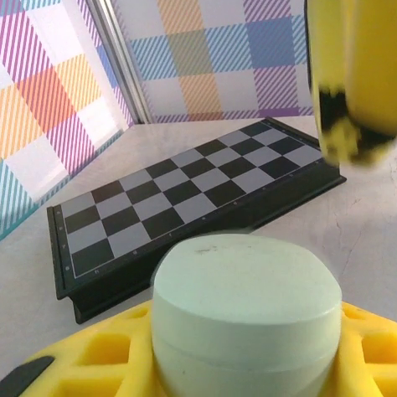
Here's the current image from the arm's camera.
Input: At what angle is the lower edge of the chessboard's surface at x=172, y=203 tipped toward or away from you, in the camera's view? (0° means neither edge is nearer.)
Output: 55 deg toward me
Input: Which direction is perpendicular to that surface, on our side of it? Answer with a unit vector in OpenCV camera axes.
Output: [-0.25, -0.79, -0.56]
